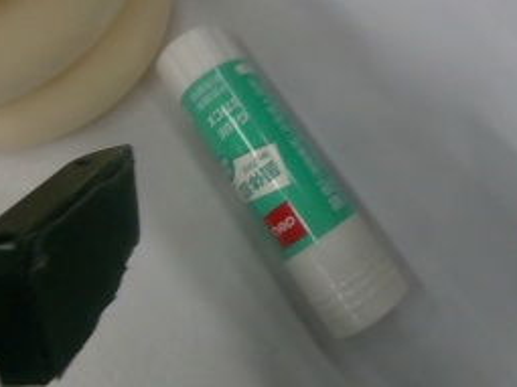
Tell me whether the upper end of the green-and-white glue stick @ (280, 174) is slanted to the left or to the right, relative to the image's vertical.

To the left

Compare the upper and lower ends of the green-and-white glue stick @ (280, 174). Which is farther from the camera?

The upper end

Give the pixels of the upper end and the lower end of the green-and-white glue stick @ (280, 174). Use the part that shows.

(184, 32) and (379, 321)

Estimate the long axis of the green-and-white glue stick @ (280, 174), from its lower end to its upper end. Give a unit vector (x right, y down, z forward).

x=-0.55, y=-0.83, z=0.11

